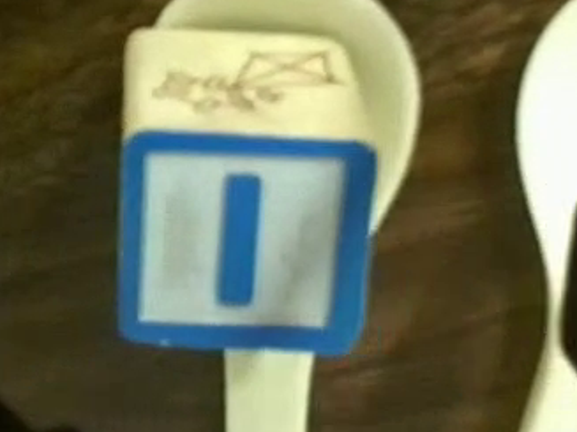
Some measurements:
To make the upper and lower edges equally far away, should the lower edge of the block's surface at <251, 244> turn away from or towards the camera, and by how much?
turn it 29° towards the camera
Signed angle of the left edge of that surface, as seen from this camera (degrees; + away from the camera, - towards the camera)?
-2
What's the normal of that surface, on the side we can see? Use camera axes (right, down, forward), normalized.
[0.06, 0.47, -0.88]
